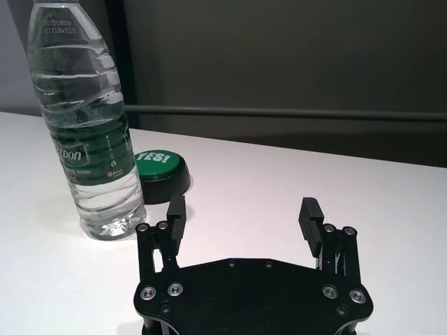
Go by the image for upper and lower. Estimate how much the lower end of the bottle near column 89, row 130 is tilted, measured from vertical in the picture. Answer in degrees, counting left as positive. -16
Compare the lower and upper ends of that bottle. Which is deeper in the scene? Lower.
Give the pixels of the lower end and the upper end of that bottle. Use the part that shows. column 119, row 238 and column 52, row 0
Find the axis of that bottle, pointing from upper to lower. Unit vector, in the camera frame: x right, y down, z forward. x=0.01, y=0.86, z=0.51
